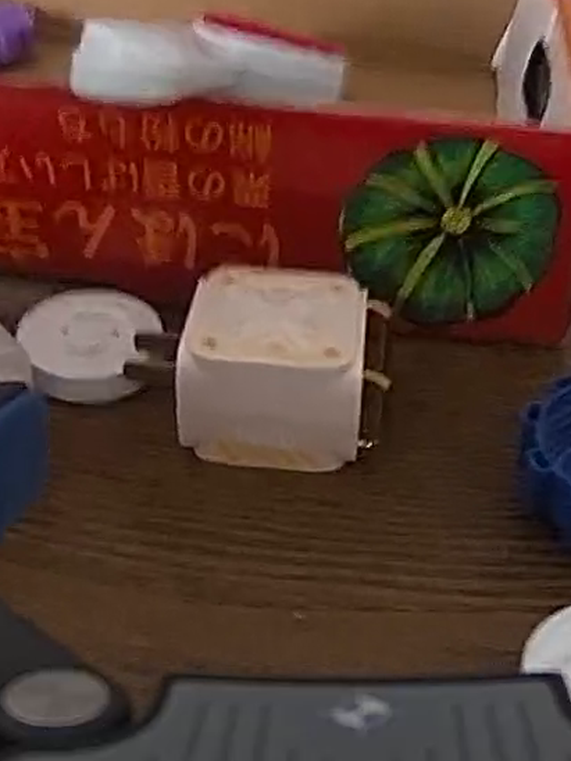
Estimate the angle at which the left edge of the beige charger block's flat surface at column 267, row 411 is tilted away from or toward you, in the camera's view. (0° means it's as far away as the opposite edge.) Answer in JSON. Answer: {"direction": "away", "degrees": 8}
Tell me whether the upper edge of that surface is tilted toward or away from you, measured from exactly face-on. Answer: toward
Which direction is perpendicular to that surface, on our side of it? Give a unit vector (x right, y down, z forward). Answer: (-0.10, 0.56, -0.82)
